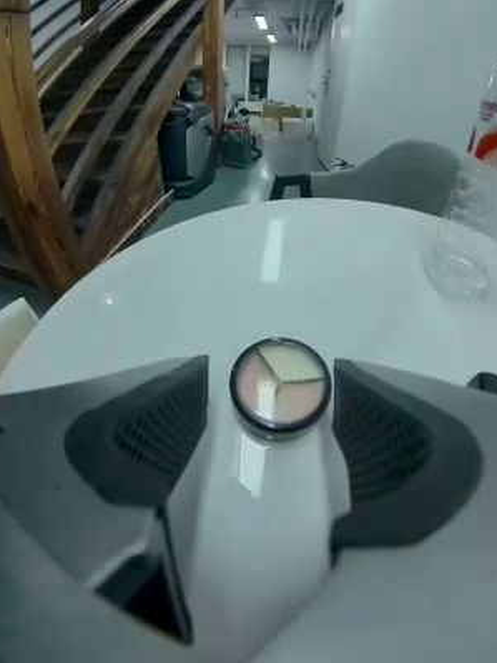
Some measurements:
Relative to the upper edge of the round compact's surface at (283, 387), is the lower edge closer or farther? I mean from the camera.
Closer

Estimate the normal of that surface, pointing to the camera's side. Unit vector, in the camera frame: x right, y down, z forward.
x=-0.01, y=-0.54, z=-0.84

